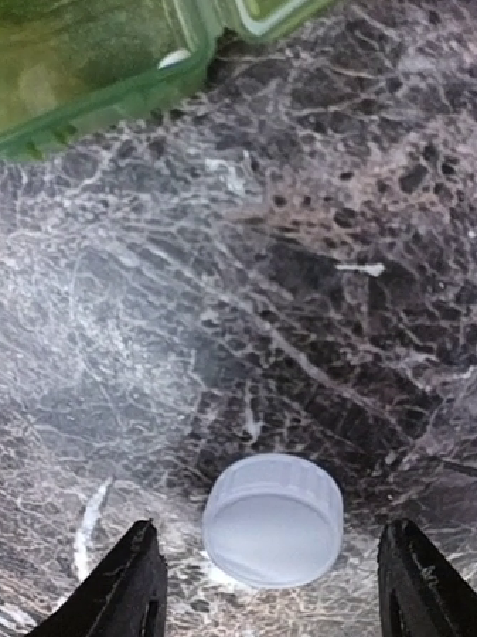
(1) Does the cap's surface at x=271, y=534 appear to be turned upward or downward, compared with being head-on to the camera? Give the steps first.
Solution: Normal (right, down, forward): x=-0.12, y=0.22, z=-0.97
Result: down
